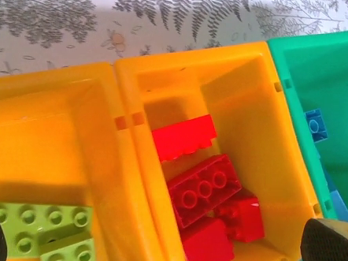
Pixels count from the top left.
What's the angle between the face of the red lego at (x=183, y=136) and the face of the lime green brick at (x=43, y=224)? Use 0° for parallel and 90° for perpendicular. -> 2°.
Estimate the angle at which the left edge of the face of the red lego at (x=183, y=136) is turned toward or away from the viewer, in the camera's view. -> Toward by 30°.
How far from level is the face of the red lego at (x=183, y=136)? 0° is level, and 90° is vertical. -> 1°.
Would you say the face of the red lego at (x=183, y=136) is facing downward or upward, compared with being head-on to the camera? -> Up.
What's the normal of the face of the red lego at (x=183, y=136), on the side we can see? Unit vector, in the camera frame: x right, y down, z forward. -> x=0.48, y=-0.15, z=-0.87
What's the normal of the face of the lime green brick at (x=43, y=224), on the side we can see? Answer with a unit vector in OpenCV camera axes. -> x=0.48, y=-0.19, z=-0.86
